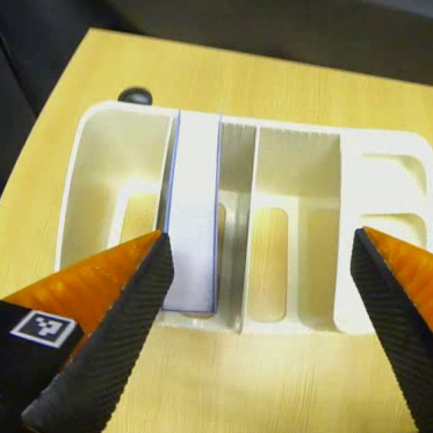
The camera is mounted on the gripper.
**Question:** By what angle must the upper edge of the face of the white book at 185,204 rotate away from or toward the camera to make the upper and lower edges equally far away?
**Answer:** turn it 21 deg toward the camera

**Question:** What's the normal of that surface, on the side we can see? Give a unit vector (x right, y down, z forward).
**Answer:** [0.11, -0.32, -0.94]

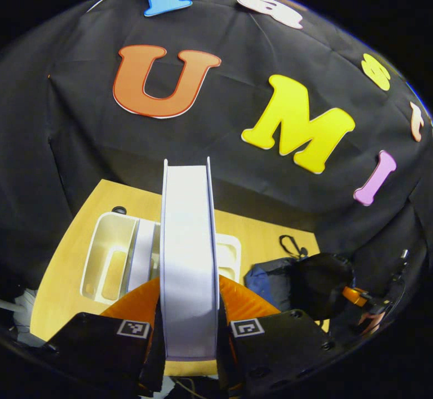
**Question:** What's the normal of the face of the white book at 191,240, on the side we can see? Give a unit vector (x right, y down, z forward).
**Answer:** [0.15, -0.41, -0.90]

